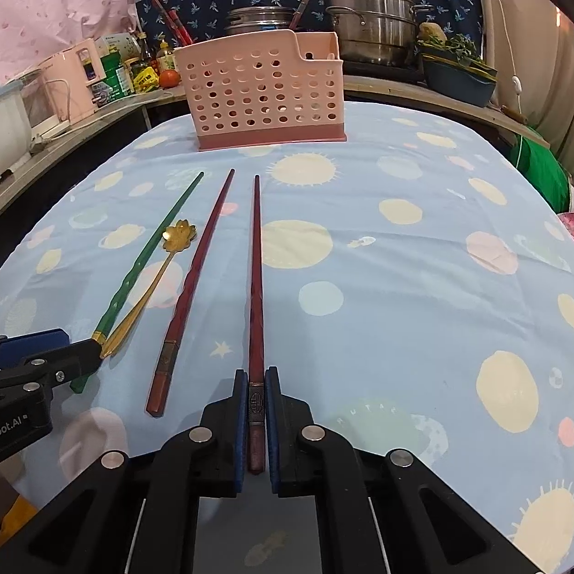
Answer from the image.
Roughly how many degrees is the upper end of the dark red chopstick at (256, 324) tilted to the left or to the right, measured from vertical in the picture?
0 deg.

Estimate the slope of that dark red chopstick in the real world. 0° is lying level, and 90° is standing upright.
2 deg.

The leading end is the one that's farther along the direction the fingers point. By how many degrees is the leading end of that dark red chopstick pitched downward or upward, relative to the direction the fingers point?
Upward by 36 deg.

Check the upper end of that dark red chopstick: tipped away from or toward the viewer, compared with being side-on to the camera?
Away from the viewer.

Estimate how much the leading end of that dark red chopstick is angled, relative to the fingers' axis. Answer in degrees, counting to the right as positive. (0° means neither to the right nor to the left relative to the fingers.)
0

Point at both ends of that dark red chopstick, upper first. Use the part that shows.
(256, 175) and (257, 474)

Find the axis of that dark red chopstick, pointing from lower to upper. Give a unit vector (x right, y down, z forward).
[-0.07, -0.72, 0.69]

